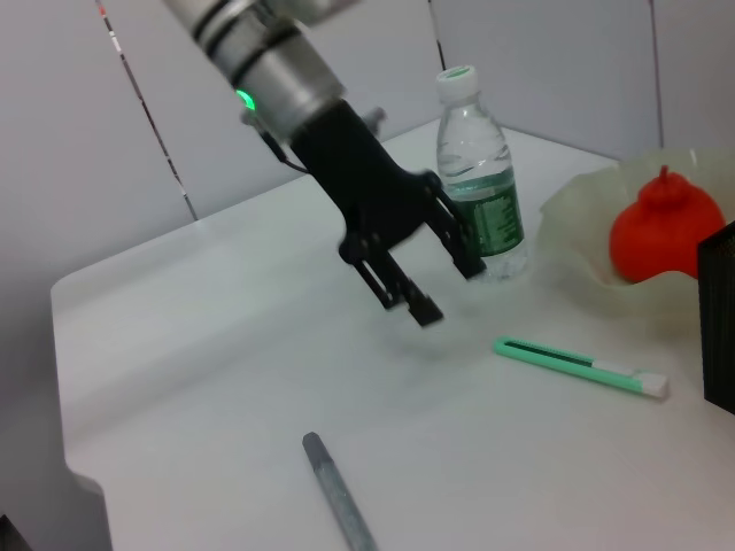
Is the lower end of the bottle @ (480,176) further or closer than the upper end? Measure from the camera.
further
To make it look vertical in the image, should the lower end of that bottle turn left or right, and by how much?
turn it left by 16°
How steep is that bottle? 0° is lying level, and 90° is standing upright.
83°
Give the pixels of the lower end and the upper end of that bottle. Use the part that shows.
(510,278) and (449,69)
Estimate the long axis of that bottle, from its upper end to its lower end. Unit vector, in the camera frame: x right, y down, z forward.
x=0.33, y=0.87, z=0.37
